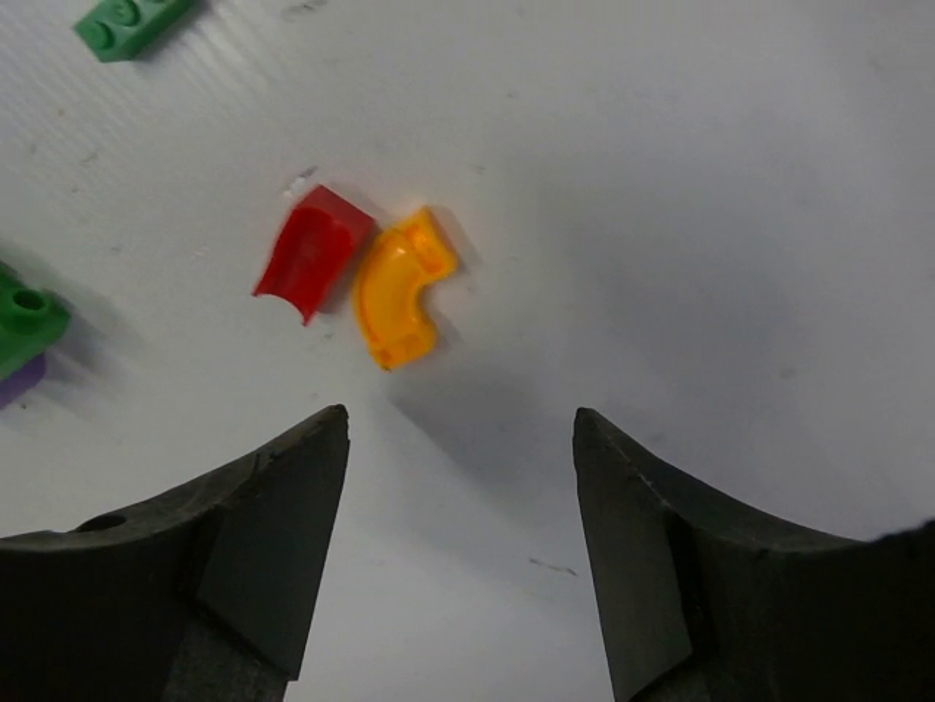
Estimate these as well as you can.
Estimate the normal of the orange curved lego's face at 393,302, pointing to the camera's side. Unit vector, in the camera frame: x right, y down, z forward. x=-0.05, y=0.49, z=-0.87
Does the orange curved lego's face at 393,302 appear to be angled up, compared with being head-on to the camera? no
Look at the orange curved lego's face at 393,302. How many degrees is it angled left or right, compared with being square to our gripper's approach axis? 1° left
